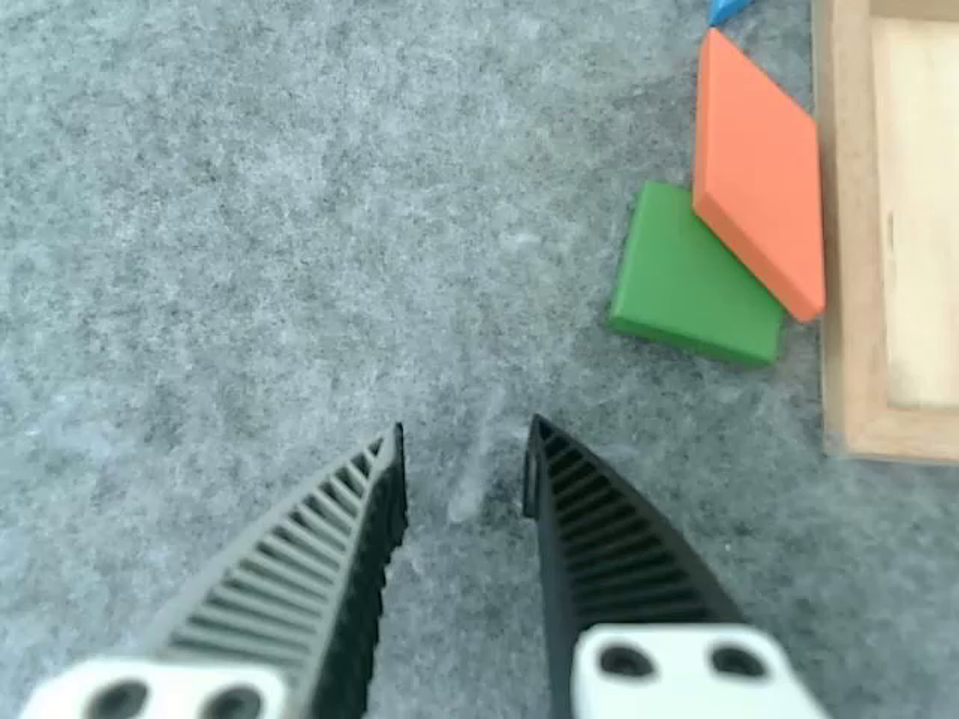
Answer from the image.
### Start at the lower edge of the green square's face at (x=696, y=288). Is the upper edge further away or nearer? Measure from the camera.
further away

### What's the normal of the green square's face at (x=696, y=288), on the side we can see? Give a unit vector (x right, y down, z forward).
(-0.01, -0.22, -0.98)

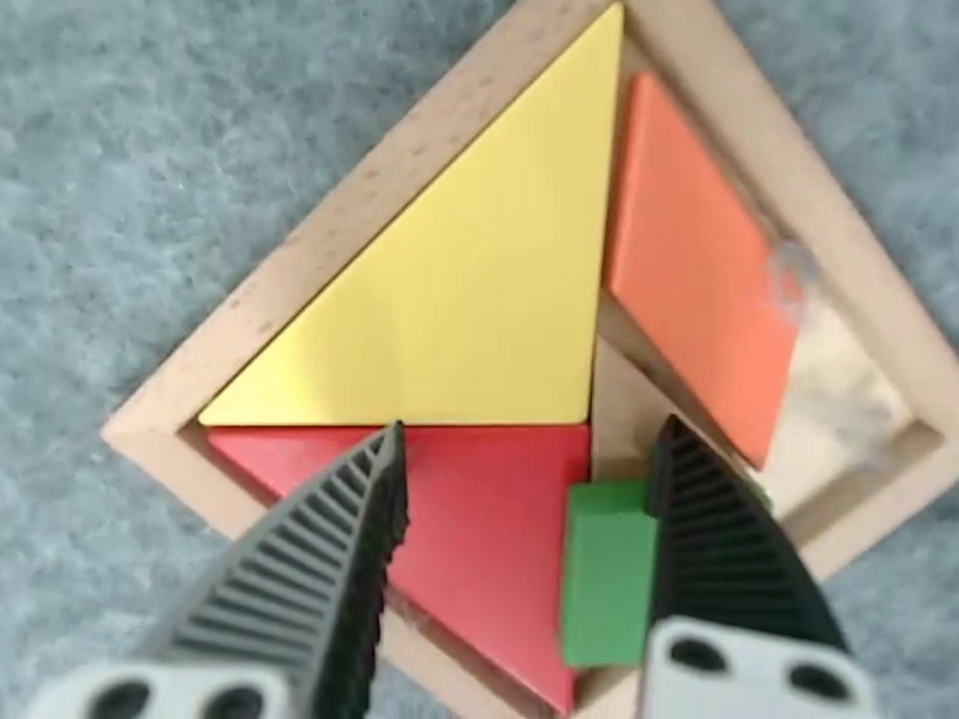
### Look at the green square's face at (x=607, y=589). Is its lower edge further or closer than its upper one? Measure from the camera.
further

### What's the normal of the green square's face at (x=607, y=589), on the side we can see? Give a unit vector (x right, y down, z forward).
(0.01, 0.34, -0.94)

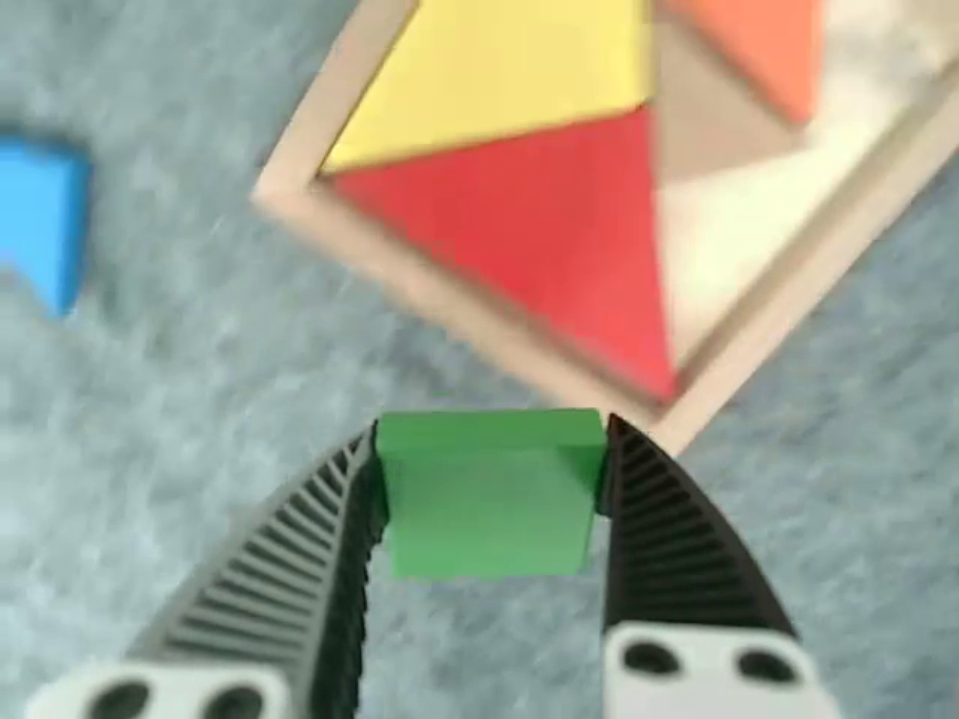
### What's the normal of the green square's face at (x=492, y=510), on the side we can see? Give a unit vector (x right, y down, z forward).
(0.05, 0.61, -0.79)

